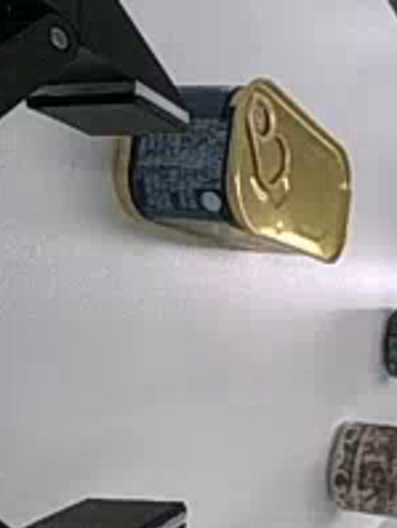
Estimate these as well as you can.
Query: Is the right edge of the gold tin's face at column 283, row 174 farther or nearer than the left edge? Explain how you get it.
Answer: Normal (right, down, forward): x=0.79, y=0.03, z=-0.61
Result: Farther
